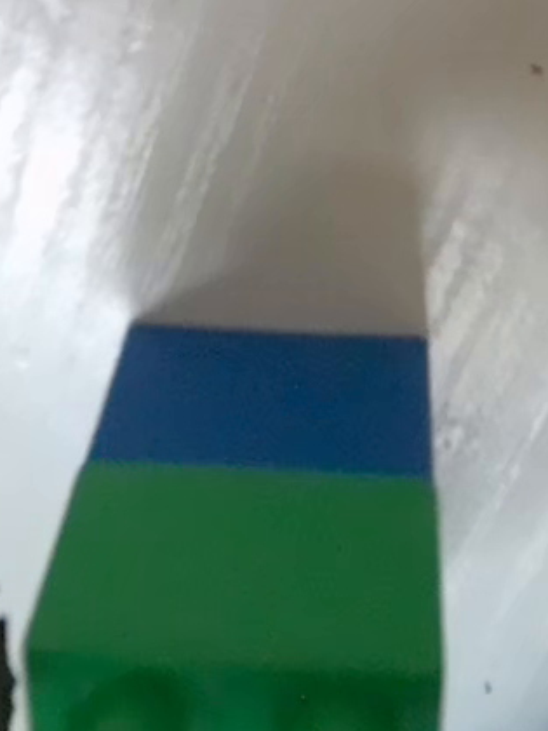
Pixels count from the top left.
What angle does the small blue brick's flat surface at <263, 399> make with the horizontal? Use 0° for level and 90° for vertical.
88°
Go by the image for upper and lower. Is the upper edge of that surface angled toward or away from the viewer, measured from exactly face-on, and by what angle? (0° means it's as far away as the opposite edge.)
away from the viewer by 54°
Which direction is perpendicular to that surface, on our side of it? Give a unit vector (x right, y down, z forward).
(0.04, -0.83, -0.56)
